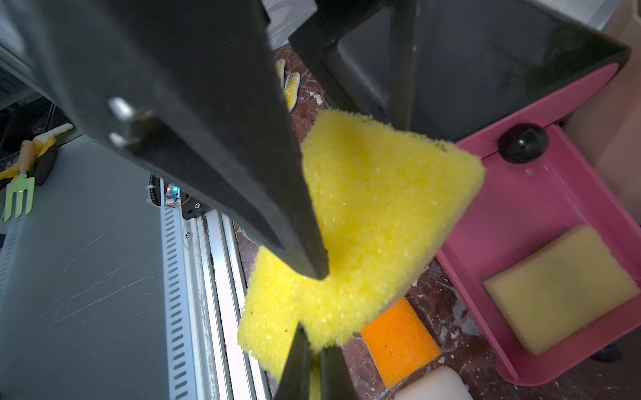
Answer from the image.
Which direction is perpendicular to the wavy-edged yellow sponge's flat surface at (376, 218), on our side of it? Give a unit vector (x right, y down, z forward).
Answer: [-0.45, -0.28, -0.85]
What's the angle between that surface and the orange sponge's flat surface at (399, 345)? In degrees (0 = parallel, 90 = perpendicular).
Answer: 18 deg
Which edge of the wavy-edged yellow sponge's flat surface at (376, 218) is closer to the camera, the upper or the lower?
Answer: lower
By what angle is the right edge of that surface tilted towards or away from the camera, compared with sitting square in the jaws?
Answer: 28 deg towards
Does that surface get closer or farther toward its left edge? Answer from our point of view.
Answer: farther
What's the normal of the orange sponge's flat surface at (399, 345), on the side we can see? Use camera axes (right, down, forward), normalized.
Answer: [-0.17, -0.41, -0.90]
